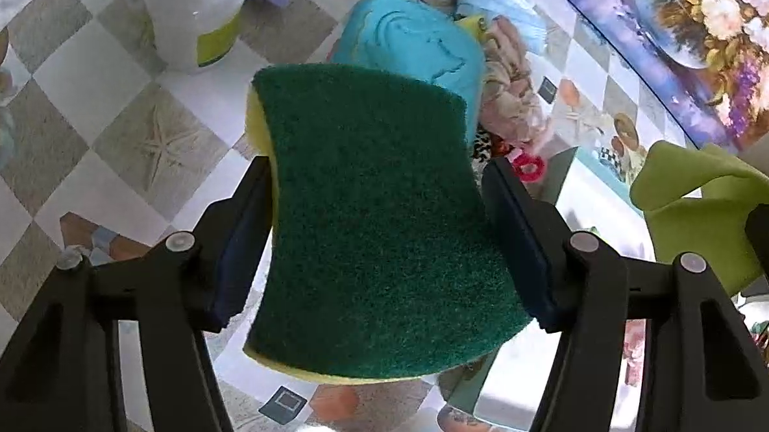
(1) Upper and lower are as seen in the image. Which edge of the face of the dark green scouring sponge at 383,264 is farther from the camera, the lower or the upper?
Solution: Upper.
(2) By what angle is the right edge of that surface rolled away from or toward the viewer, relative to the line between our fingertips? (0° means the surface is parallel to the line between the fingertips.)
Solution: Away by 11 degrees.
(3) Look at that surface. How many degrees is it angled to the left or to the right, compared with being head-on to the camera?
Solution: Right by 13 degrees.
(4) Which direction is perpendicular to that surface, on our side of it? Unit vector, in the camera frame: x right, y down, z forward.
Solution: x=0.22, y=-0.36, z=-0.91
